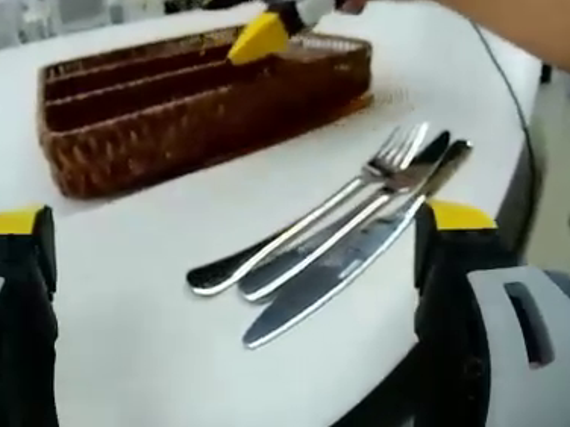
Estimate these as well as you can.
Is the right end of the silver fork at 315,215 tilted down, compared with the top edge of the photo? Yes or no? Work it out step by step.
Ends: right 426,123; left 191,289
Result: No.
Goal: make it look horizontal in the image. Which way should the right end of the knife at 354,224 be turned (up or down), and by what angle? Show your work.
Ends: right 449,134; left 244,297
Result: Turn it down by 39°.
